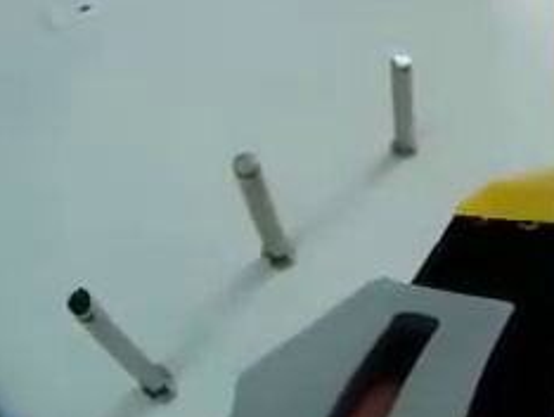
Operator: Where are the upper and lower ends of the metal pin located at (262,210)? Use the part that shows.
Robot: (242,153) and (285,266)
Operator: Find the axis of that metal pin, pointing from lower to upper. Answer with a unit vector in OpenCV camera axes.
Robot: [-0.19, -0.66, -0.73]
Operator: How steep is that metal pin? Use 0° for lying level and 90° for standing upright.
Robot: 88°
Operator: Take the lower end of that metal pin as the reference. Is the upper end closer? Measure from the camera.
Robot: yes
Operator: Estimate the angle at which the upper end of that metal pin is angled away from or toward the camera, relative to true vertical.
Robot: 1° toward
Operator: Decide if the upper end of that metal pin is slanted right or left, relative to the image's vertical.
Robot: left
